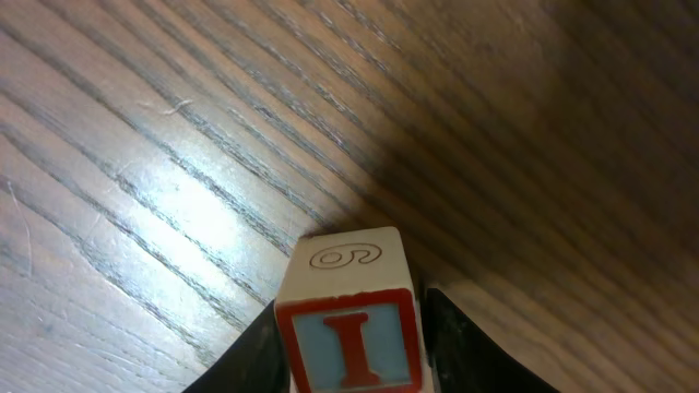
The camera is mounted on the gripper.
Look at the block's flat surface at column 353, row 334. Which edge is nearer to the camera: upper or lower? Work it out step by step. Normal (right, down, forward): (0.00, 0.25, -0.97)
Result: upper
